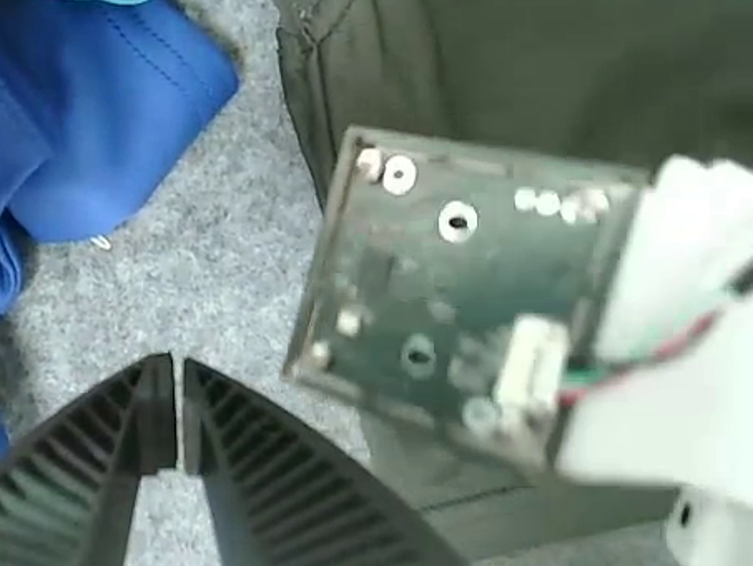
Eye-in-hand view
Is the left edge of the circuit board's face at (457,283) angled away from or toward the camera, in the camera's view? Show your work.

Normal (right, down, forward): x=-0.31, y=0.03, z=-0.95
Result: Away from the camera.

